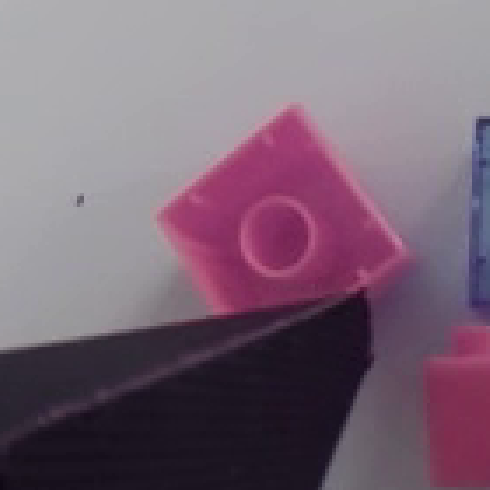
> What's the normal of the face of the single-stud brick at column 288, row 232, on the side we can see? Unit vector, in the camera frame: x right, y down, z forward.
(-0.50, -0.06, -0.86)
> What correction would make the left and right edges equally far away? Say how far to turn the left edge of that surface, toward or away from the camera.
turn it 27° toward the camera
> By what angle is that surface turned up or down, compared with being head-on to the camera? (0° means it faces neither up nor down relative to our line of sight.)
5° up
